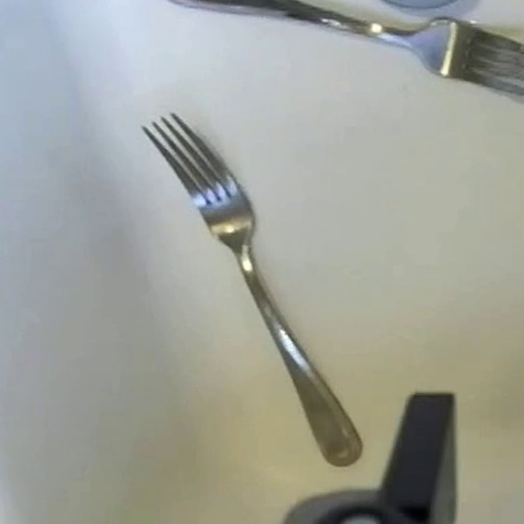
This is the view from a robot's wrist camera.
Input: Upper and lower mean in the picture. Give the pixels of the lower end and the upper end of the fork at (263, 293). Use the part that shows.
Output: (347, 465) and (174, 112)
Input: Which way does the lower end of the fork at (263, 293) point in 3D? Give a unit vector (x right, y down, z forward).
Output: [0.42, 0.90, 0.10]
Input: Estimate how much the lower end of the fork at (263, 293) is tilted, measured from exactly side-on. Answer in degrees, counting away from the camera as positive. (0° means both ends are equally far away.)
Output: 7
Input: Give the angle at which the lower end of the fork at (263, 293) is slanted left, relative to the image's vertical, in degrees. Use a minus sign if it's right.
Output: -26
